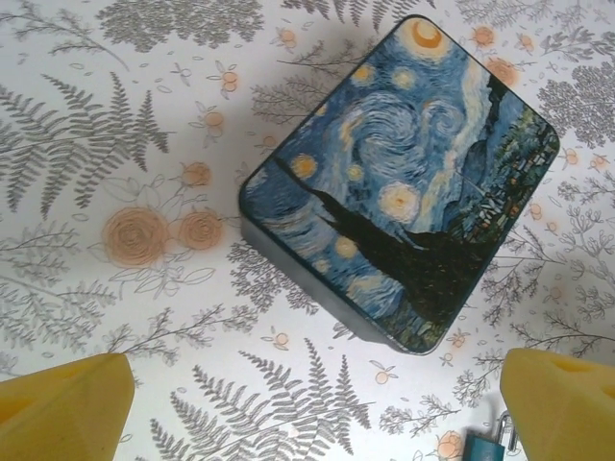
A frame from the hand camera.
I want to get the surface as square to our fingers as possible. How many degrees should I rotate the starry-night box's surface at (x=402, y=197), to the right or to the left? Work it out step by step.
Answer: Normal (right, down, forward): x=0.19, y=-0.21, z=-0.96
Fingers: x=0.01, y=-0.43, z=0.90
Result: turn it 15° to the left
